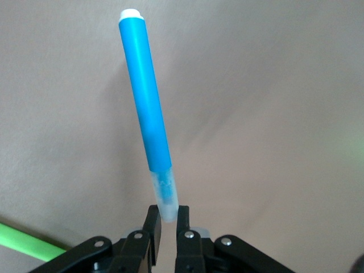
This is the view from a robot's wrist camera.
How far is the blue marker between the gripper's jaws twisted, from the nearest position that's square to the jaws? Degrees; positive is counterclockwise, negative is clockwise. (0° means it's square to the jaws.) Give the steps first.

Ends: lower (170, 221); upper (129, 9)
Axis, upper to lower (right, down, forward): [0.15, 0.95, 0.28]
Fingers: [0.00, -0.11, 0.99]
Result: 8

